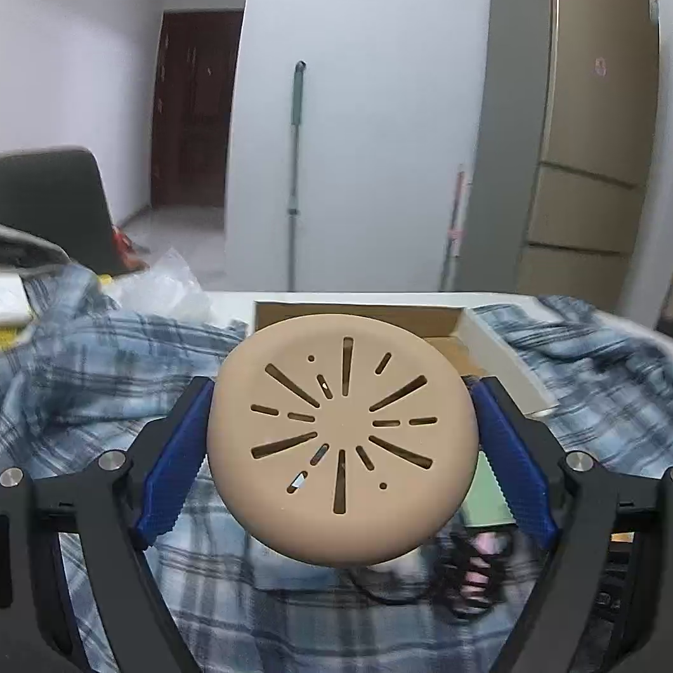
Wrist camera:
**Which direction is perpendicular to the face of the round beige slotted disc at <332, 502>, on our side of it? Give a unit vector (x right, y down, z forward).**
[0.04, -0.61, -0.79]

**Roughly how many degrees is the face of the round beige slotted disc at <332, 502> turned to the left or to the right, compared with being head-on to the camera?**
right by 1°

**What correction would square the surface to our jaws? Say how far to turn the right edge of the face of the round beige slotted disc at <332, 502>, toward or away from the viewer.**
turn it toward the viewer by 2°

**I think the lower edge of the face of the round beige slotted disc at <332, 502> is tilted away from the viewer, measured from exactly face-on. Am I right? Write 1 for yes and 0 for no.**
0

